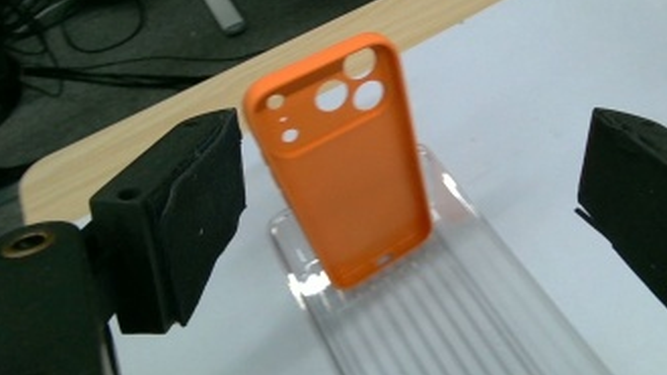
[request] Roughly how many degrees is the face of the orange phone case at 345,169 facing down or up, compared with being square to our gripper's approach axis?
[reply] down by 13°
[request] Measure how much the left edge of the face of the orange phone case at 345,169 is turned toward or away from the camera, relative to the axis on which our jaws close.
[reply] toward the camera by 27°
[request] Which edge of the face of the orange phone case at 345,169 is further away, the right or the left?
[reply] the right edge
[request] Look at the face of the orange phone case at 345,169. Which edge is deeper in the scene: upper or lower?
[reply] the lower edge
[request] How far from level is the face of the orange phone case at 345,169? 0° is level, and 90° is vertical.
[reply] 69°
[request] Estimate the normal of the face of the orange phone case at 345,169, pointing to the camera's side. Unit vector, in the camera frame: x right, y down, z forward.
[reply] [0.36, 0.54, -0.76]
